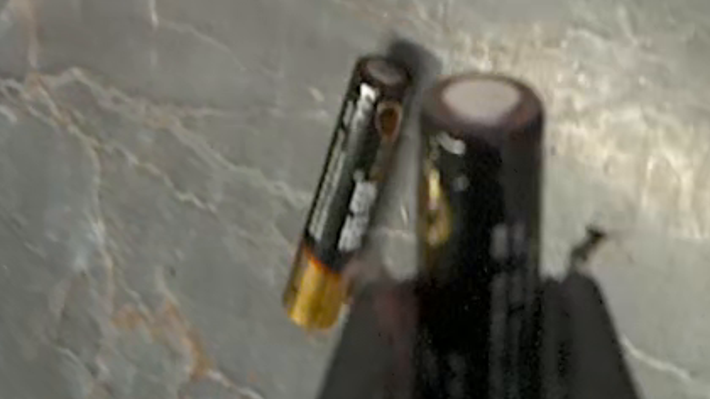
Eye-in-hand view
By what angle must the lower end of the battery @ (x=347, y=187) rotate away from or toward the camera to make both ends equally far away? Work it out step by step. Ends: lower (x=301, y=327); upper (x=390, y=58)
Axis, upper to lower (right, down, forward): (-0.30, 0.82, 0.49)
Result: Turn it 29 deg toward the camera
